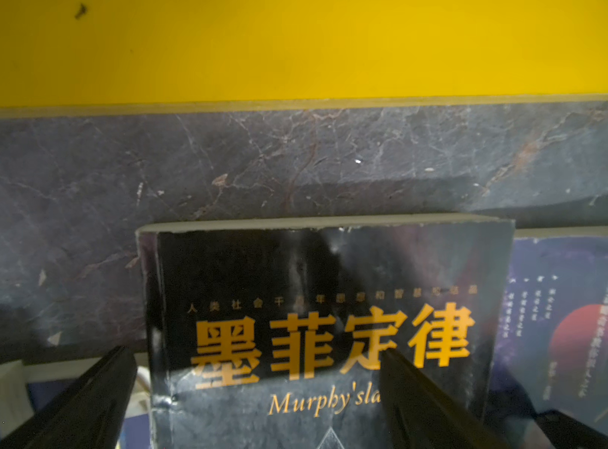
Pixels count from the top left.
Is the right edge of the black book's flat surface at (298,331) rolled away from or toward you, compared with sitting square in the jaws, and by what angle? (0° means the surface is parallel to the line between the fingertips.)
7 degrees away

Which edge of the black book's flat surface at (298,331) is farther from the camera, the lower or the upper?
lower

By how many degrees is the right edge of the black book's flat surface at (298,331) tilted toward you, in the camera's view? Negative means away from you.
-19

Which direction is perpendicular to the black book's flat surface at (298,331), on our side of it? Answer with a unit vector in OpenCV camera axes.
x=0.32, y=0.19, z=-0.93

